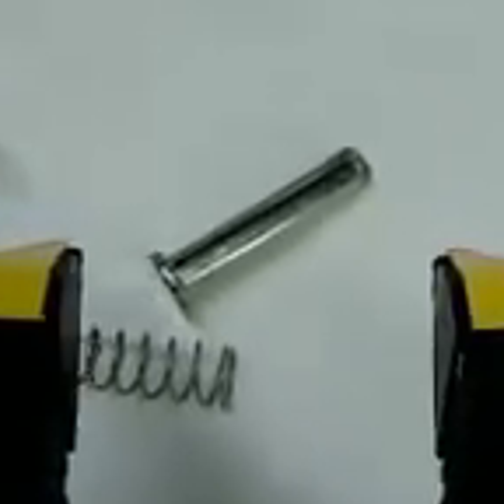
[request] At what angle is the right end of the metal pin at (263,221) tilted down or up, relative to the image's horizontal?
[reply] Up by 32°.
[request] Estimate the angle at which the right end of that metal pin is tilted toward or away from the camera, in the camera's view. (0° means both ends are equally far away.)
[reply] Away from the camera by 4°.
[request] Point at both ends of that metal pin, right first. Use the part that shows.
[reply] (364,156) and (161,281)
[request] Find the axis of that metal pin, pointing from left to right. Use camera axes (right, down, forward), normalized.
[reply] x=0.85, y=-0.53, z=0.03
